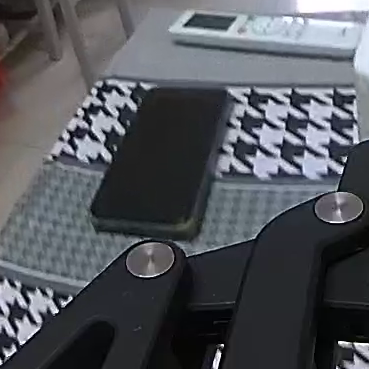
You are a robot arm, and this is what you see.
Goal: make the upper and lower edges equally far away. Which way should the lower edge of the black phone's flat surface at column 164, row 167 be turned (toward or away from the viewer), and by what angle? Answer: turn it away from the viewer by 51°
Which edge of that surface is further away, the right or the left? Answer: the left edge
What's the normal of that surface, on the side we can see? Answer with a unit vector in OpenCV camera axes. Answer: (-0.18, -0.75, -0.64)
